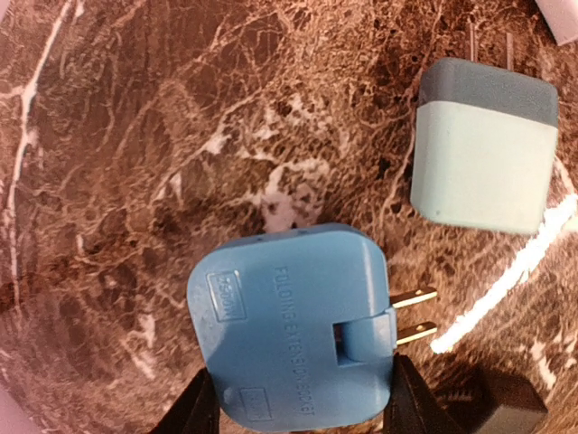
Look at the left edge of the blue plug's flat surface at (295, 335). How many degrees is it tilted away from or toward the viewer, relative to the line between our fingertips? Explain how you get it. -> Normal (right, down, forward): (-0.06, 0.09, -0.99)
Line between the fingertips: (1.00, -0.02, 0.01)
Result: 4 degrees away
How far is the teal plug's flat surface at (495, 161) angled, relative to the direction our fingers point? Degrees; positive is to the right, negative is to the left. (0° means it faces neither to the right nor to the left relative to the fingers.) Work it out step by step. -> Normal (right, down, forward): (-0.13, 0.29, -0.95)
Fingers: (-0.02, -0.40, 0.92)
Result: -8
